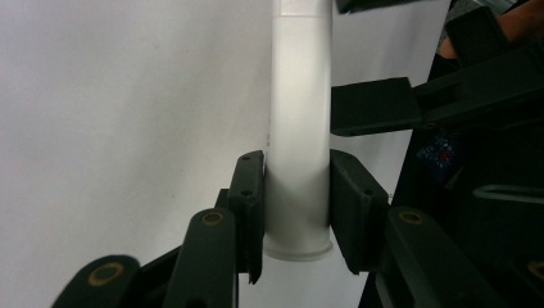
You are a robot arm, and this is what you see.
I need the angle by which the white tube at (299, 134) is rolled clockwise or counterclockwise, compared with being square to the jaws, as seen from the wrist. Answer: 3 deg clockwise
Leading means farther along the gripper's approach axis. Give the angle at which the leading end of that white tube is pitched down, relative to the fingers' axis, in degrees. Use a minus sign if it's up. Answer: -75
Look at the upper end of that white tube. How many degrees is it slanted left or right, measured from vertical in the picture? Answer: 3 deg right
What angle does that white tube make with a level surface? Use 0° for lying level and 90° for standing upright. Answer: 6 deg
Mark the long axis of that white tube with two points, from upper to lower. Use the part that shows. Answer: (307, 0) and (292, 260)
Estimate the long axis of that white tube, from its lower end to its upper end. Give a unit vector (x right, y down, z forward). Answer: [0.06, -1.00, -0.04]
